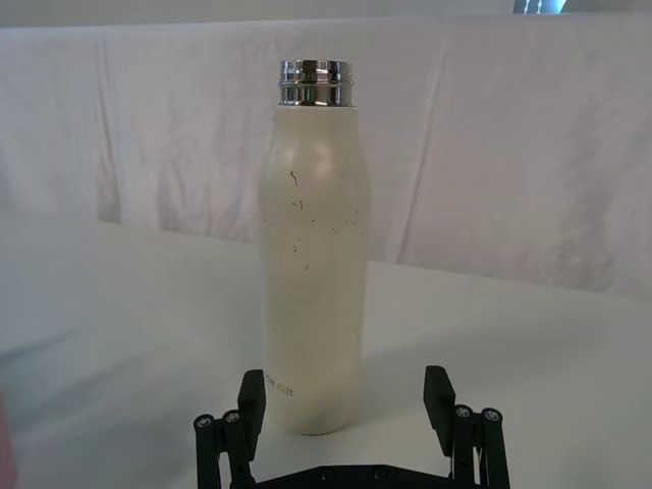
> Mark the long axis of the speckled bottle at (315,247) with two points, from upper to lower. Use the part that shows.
(314,60) and (315,433)
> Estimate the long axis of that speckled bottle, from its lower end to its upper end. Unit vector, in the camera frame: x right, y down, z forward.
x=0.01, y=-0.96, z=-0.29
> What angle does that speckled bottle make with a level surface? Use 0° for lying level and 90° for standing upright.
87 degrees
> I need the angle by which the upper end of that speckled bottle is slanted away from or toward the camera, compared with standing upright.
3 degrees away from the camera
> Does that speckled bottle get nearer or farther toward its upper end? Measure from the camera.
Nearer
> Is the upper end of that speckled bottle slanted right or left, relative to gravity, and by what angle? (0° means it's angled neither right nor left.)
1 degree left
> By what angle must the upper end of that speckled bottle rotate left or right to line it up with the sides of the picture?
0 degrees
